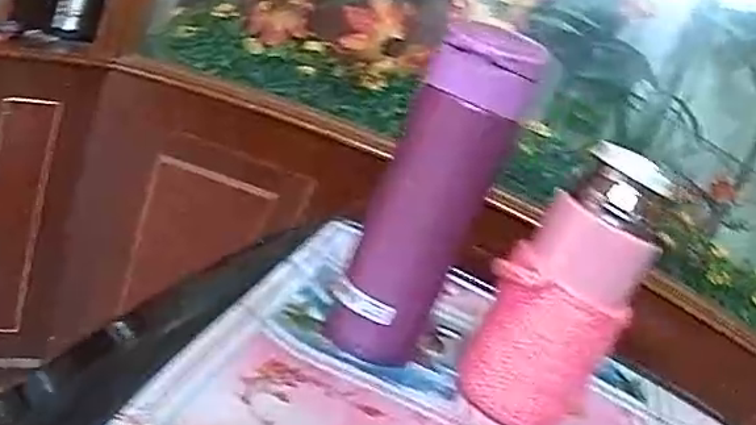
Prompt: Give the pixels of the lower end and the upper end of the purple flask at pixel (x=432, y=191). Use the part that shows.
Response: (x=356, y=356) and (x=508, y=29)

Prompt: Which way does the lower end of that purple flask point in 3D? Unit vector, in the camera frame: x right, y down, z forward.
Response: [-0.38, 0.89, 0.23]

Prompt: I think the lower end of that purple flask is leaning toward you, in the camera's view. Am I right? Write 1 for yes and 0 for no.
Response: 0

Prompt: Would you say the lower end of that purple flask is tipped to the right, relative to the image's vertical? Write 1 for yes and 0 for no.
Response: 0

